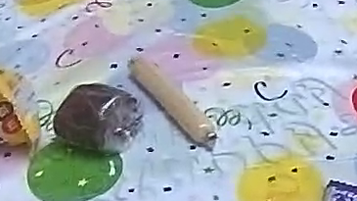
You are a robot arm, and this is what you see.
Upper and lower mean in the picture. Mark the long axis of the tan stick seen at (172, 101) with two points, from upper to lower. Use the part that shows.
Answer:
(132, 58) and (213, 145)
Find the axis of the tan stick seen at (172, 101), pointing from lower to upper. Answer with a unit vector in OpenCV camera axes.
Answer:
x=-0.47, y=-0.53, z=0.71
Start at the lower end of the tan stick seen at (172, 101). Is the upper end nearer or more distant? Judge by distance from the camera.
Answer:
More distant.
